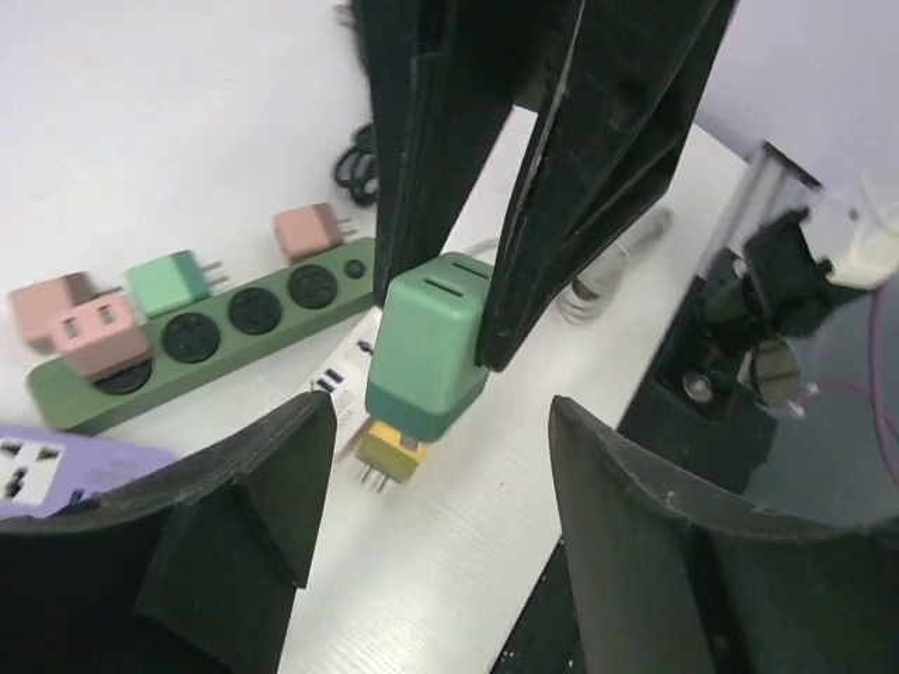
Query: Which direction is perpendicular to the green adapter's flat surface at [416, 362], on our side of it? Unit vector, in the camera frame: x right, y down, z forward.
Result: (-0.41, 0.33, -0.85)
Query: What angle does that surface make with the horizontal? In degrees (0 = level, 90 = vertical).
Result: 60 deg
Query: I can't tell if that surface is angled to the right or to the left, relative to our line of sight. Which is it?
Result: Left
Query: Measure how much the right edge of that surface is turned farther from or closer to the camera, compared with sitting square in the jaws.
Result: Closer by 23 deg
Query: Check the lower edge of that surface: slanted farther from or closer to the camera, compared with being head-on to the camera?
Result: Farther
